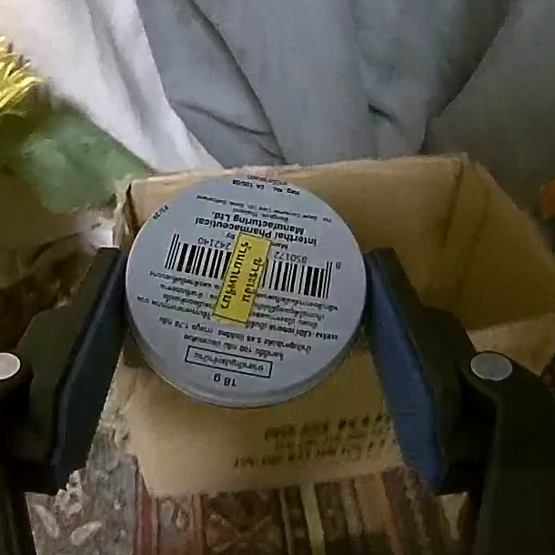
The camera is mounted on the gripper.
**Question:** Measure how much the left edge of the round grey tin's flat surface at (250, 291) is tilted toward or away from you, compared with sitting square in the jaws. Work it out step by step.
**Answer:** Normal (right, down, forward): (0.12, -0.34, -0.93)
Line between the fingertips: (1.00, -0.01, 0.07)
Result: 3° toward me

